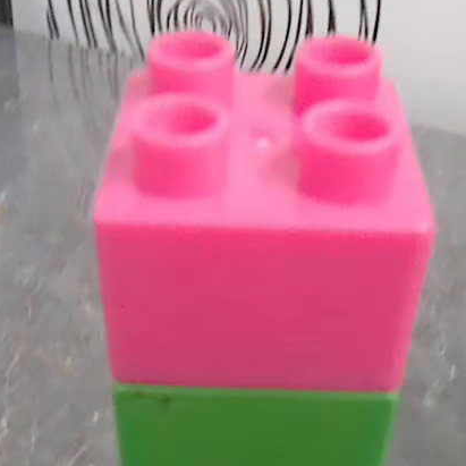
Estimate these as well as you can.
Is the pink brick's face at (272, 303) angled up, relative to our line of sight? Nope
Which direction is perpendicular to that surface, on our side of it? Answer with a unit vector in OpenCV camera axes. (-0.03, 0.46, -0.89)
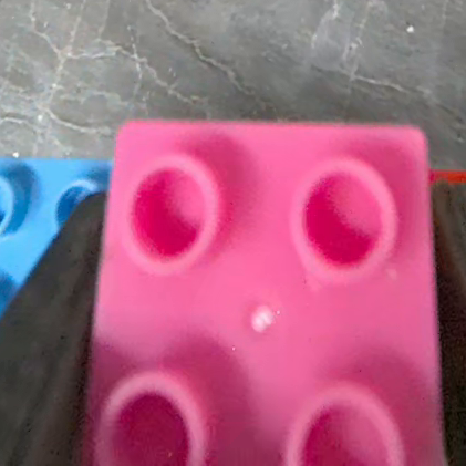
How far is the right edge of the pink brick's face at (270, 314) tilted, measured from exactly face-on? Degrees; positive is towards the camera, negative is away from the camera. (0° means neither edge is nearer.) 5
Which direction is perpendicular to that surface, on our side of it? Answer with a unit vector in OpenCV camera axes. (-0.13, -0.01, -0.99)
